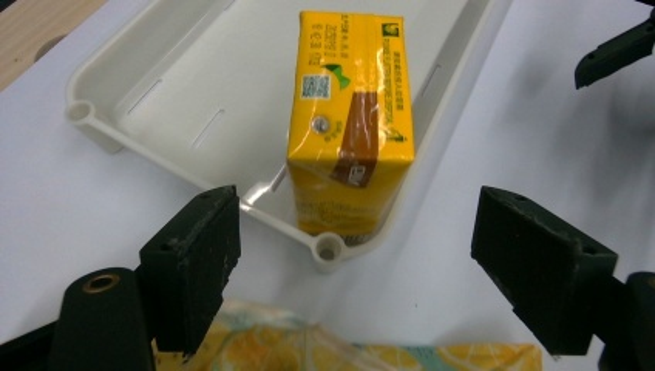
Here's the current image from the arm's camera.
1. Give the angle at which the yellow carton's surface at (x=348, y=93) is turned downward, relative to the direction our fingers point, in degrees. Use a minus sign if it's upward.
-39
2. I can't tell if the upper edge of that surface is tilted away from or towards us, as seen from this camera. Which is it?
away from us
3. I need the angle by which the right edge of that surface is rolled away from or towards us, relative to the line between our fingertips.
away from us by 1 degree
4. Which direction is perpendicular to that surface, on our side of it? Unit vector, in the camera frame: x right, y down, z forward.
(0.02, -0.36, -0.93)
